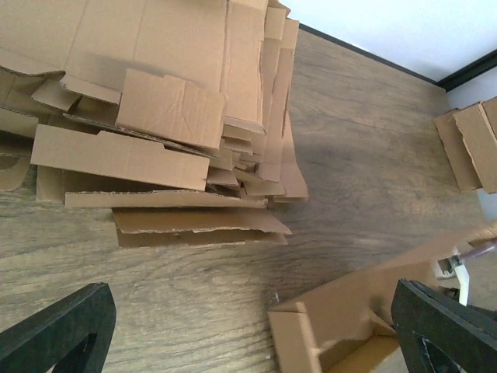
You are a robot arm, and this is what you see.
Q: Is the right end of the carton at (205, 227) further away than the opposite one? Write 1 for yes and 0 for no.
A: 1
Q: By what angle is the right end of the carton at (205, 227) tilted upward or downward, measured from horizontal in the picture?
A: upward by 1°
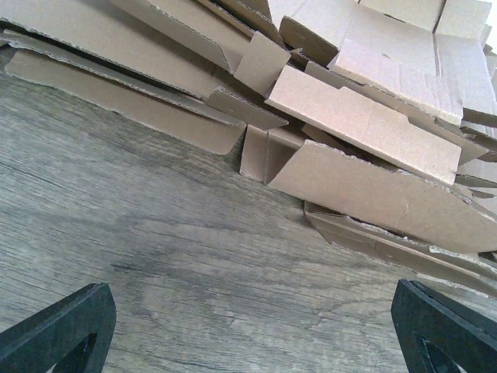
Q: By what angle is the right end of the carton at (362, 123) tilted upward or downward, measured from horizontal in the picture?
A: downward by 26°
